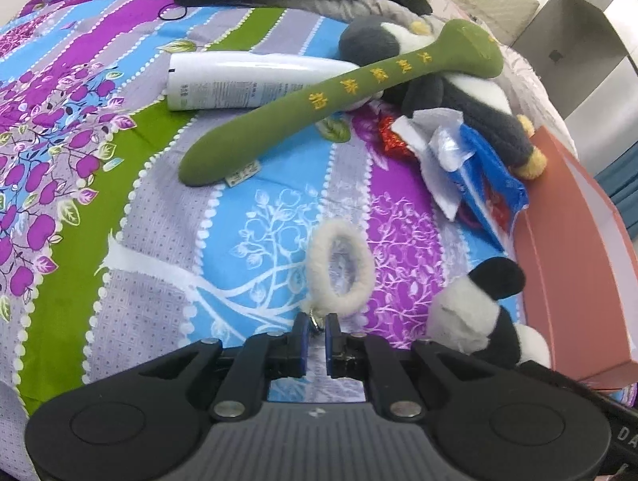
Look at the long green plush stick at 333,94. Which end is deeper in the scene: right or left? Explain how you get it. Ends: right 496,42; left 179,178
Axis, left to right (right, down, forward): (0.79, -0.56, 0.26)
Result: The right end
